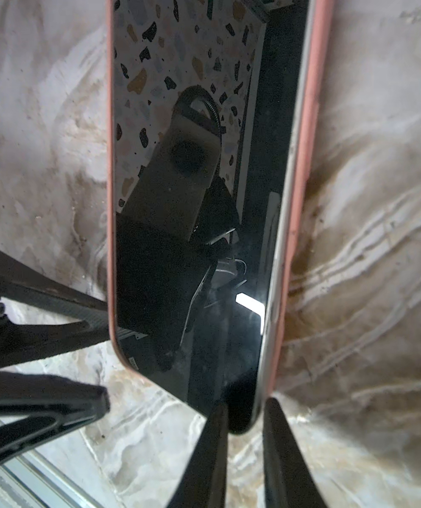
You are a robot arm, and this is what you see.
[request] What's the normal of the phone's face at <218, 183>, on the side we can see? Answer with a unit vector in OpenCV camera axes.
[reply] [-0.49, 0.17, -0.86]
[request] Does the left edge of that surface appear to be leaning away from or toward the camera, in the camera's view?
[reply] Away.
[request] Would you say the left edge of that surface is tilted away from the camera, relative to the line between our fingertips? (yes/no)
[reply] Yes.
